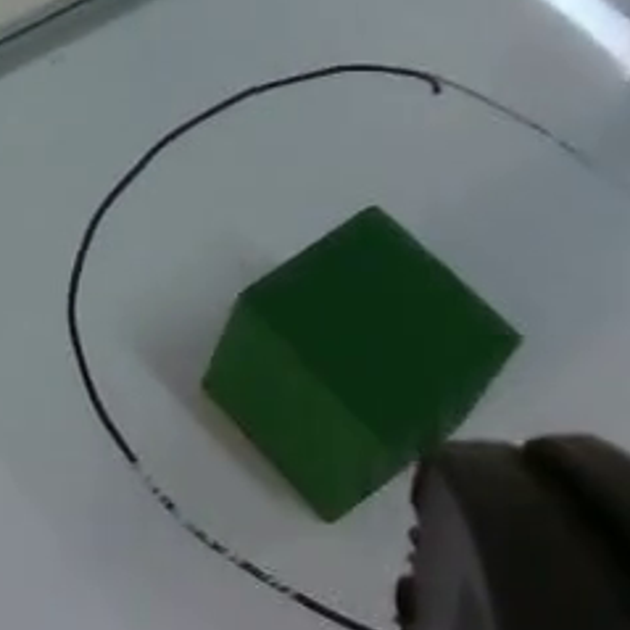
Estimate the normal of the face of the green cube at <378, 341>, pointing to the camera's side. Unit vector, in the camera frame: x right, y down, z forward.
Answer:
x=0.22, y=-0.43, z=-0.88
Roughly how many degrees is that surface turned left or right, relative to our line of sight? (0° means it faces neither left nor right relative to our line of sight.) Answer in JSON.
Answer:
{"direction": "right", "degrees": 16}
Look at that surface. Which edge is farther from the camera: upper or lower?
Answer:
upper
